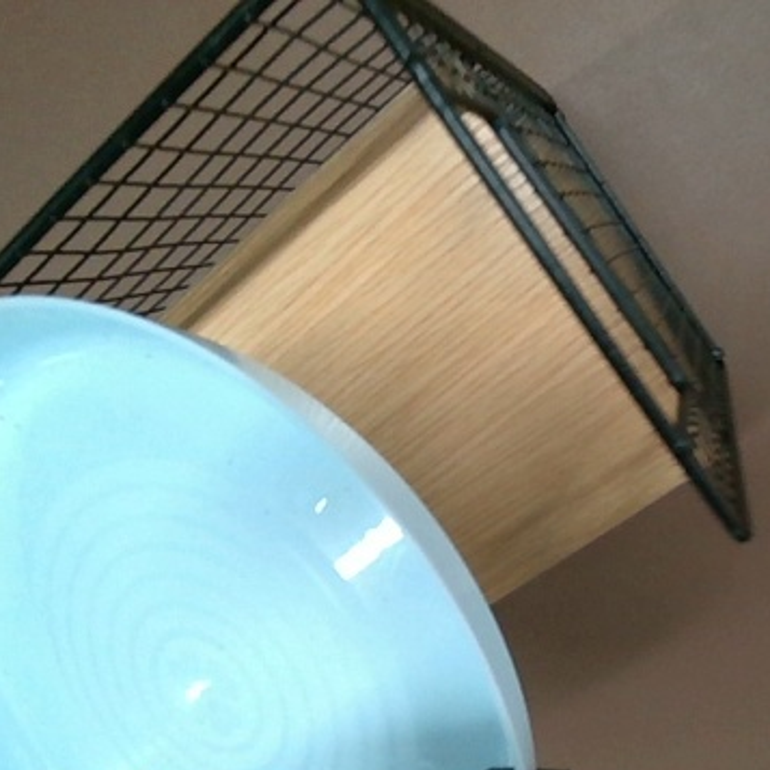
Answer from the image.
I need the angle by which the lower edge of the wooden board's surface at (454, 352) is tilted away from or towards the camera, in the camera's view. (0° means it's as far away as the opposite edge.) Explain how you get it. Normal (right, down, forward): [-0.34, 0.21, -0.92]
Result: away from the camera by 10 degrees
